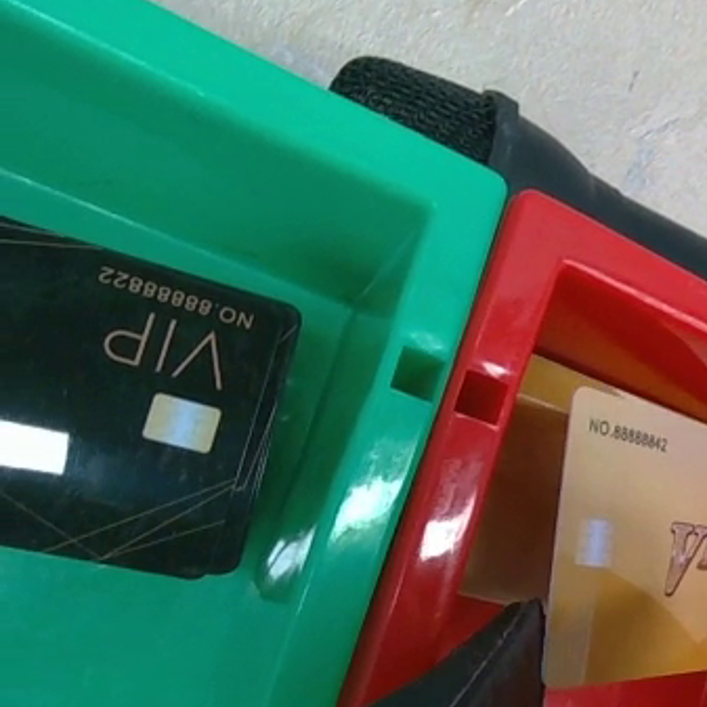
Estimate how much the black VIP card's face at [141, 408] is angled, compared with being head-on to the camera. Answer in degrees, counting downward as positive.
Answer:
-4
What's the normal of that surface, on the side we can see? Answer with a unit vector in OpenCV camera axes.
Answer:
[0.13, -0.13, -0.98]
